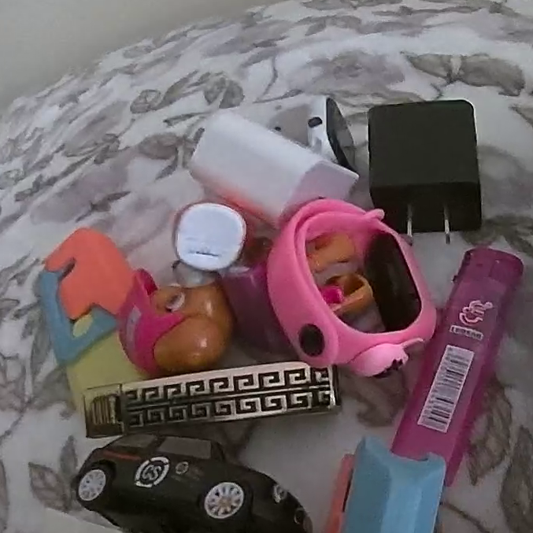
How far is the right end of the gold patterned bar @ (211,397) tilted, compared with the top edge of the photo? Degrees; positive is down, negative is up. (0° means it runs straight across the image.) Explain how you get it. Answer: Ends: right (340,385); left (84,414)
Result: -6
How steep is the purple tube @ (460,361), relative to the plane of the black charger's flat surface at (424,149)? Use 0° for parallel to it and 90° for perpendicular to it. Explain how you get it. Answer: Ends: lower (418,473); upper (499,249)
Axis, upper to lower (right, down, forward): x=-0.44, y=0.76, z=-0.48
Other normal: x=-0.36, y=-0.56, z=-0.75
Result: 5°.
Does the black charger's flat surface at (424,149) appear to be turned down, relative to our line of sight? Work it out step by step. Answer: Normal (right, down, forward): x=-0.36, y=-0.56, z=-0.75
Result: No.
